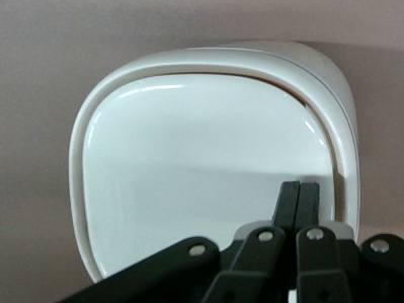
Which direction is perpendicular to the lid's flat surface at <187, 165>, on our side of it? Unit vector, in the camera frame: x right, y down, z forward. [-0.38, 0.35, -0.86]
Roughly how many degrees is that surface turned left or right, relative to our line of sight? left by 26 deg
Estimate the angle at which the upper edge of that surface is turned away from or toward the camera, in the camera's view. toward by 25 deg
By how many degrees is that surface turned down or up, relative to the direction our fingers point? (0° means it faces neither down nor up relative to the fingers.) down by 1 deg
